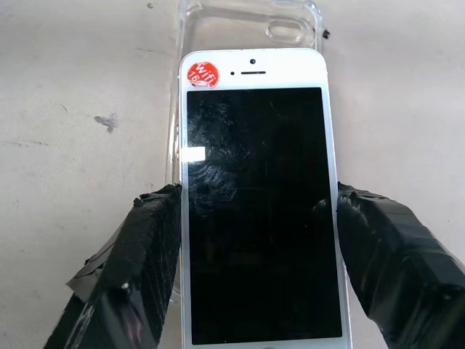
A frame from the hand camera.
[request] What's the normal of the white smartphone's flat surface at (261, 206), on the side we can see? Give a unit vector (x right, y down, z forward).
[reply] x=0.02, y=-0.16, z=-0.99
